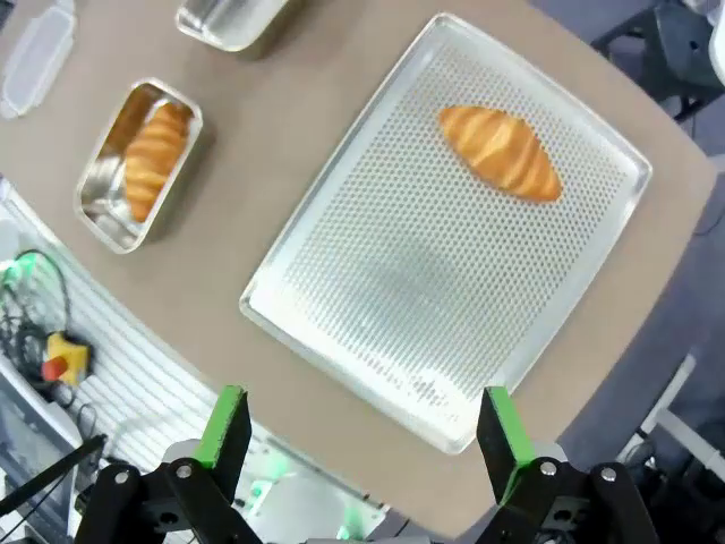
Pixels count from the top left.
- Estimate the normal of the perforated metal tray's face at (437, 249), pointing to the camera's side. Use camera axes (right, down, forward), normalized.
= (-0.11, 0.08, -0.99)
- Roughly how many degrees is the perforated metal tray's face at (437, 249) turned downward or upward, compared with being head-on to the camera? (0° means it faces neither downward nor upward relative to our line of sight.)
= 1 degree down.
